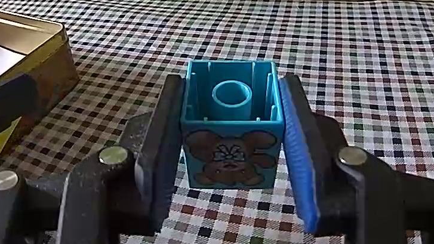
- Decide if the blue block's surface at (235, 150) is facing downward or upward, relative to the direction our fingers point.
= down
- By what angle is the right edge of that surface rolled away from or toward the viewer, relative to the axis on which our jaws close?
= toward by 2°
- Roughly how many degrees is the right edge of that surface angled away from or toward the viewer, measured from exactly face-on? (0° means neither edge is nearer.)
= toward by 2°
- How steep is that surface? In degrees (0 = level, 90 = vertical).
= 88°
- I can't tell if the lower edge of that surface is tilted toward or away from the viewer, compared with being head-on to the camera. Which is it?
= away
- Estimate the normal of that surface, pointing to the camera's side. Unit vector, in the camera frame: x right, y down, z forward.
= [-0.07, 0.71, -0.70]
